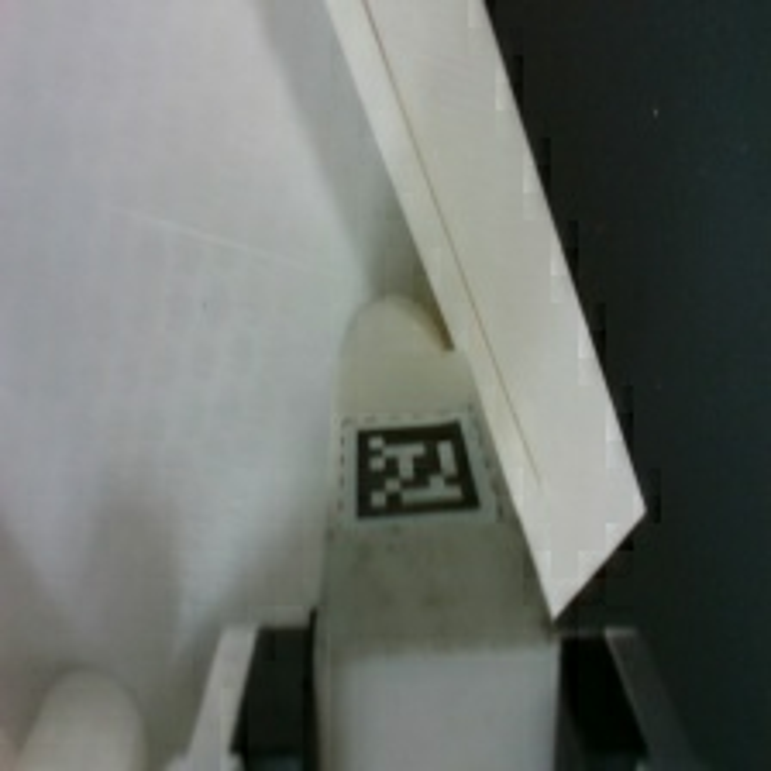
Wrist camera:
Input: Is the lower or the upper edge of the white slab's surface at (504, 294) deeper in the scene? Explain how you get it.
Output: Normal (right, down, forward): [0.04, 0.34, -0.94]
Result: lower
